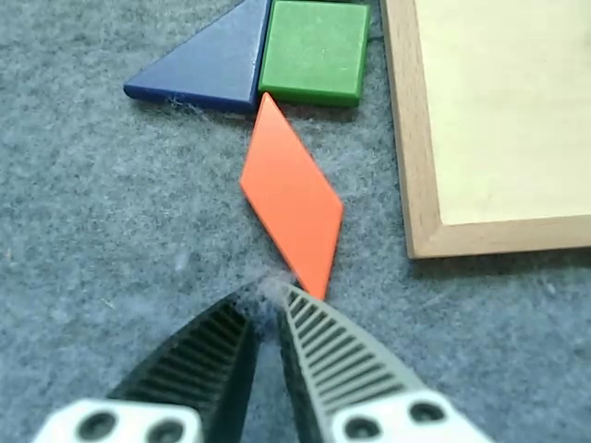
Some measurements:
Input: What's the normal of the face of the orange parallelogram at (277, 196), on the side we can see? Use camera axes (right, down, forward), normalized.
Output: (-0.03, -0.16, -0.99)
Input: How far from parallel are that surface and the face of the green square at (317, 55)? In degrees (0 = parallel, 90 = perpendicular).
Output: 1°.
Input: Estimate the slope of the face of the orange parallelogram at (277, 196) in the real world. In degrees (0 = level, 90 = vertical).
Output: 2°.
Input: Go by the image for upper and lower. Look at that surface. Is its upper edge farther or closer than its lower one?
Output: Farther.
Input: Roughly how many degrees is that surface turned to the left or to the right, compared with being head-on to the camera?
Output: 4° left.
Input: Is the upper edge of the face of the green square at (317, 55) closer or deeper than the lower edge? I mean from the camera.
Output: Deeper.
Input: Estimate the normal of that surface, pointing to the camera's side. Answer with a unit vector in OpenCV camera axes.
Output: (-0.03, -0.16, -0.99)
